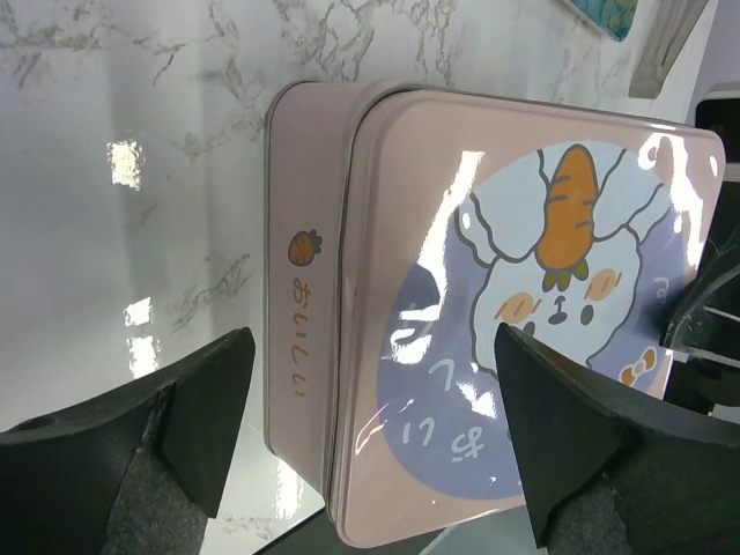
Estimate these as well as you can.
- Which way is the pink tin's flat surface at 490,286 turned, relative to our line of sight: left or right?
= right
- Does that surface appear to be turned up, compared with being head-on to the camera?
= nope
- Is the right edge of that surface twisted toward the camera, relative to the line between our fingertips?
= nope
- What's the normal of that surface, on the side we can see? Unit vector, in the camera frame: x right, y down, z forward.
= [0.45, 0.30, -0.84]
